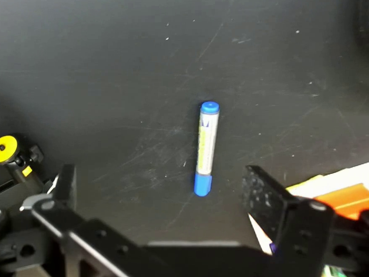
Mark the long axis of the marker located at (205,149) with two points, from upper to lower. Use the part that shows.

(210,101) and (201,196)

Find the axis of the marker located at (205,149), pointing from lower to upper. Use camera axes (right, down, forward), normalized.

x=0.03, y=-0.78, z=-0.62

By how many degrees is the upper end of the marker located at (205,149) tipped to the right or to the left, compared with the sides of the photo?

right by 5°

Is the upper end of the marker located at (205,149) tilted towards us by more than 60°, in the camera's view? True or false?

false

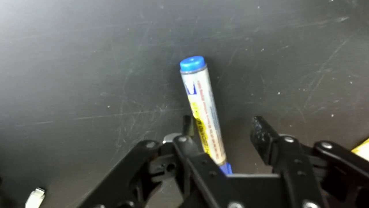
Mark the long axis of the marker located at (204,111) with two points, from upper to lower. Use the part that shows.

(190,57) and (219,166)

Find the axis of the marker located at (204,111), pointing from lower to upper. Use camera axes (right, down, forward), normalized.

x=-0.26, y=-0.86, z=-0.43

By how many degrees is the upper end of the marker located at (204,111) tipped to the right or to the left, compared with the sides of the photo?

left by 15°

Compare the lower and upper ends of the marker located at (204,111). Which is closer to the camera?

upper

